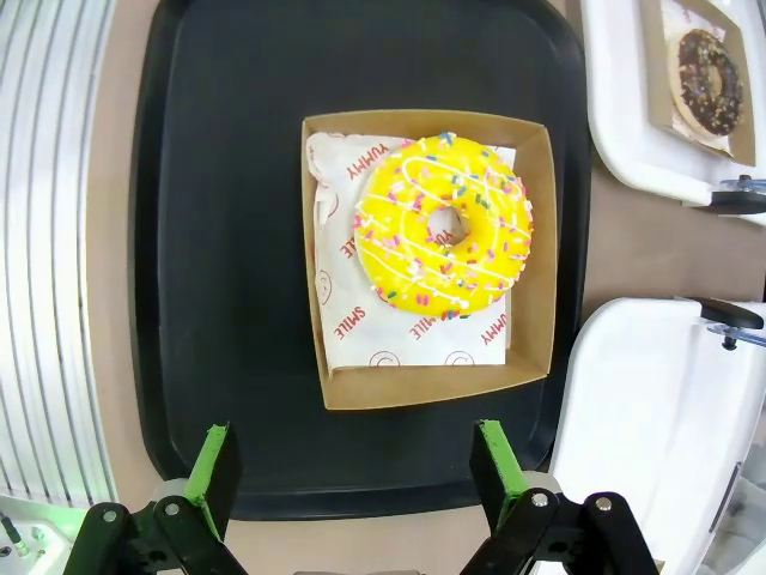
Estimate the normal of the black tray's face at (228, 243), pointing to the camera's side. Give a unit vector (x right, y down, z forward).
x=0.21, y=0.13, z=-0.97
